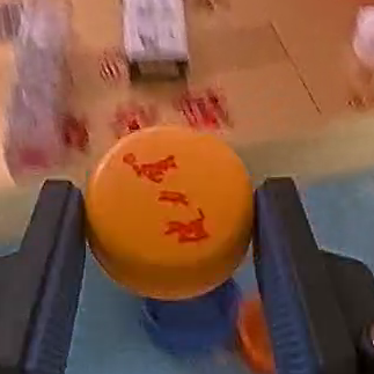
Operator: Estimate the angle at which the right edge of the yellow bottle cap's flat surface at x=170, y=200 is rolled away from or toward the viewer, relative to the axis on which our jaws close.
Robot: 2° toward
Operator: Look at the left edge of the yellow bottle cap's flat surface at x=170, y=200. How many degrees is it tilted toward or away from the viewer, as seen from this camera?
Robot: 2° away
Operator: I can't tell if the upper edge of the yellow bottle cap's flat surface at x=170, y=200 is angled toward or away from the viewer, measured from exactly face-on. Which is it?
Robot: Away
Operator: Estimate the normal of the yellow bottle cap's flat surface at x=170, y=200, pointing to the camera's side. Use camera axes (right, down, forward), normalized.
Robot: x=-0.01, y=-0.50, z=-0.87
